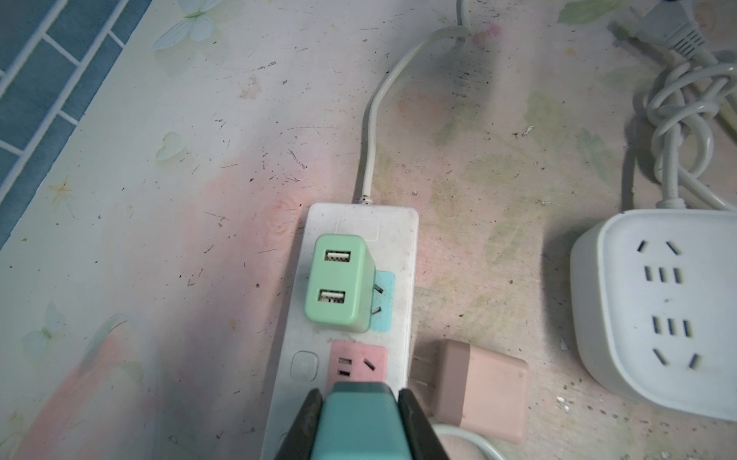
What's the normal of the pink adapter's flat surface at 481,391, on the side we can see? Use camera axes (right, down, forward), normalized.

(-0.10, -0.33, -0.94)

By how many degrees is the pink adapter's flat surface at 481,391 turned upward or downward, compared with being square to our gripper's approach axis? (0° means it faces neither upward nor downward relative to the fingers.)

Up by 42 degrees

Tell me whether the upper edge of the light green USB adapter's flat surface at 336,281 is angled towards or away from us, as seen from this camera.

Away

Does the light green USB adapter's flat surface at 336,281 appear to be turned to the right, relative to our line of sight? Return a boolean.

False

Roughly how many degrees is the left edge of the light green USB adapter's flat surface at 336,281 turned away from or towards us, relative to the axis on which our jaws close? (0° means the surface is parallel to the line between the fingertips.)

Away by 9 degrees

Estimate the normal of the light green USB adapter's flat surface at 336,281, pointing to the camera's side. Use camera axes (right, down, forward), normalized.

(-0.11, -0.39, -0.91)

